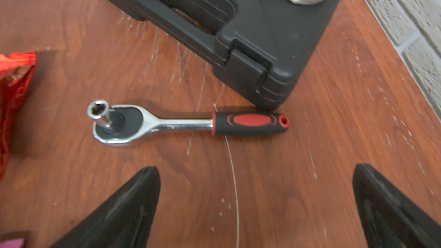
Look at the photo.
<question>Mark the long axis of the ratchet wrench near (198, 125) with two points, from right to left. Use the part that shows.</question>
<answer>(289, 125) and (83, 124)</answer>
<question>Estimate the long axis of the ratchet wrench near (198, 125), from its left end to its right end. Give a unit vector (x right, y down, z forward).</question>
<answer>x=1.00, y=0.03, z=0.00</answer>
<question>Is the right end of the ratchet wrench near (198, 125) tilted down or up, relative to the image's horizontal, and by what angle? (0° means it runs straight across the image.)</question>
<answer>0 deg</answer>
